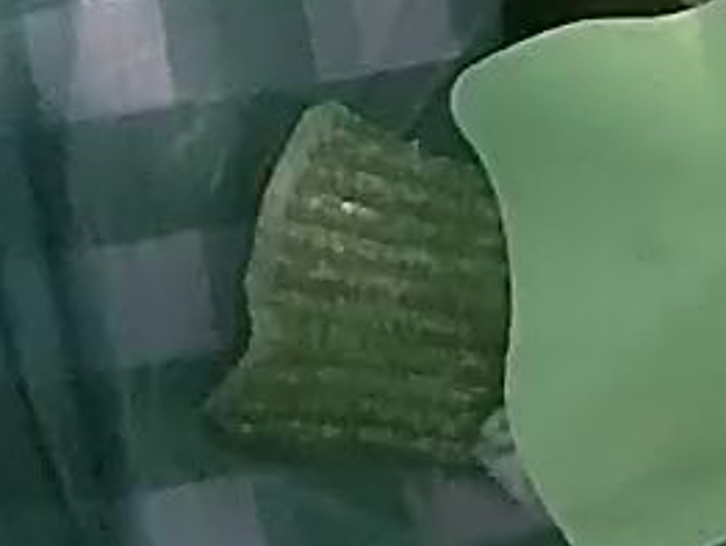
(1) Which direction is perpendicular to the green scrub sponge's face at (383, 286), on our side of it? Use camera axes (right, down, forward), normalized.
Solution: [0.26, 0.01, -0.97]
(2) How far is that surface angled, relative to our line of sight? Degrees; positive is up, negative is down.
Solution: -1
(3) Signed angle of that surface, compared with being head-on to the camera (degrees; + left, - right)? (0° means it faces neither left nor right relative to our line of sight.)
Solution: -16
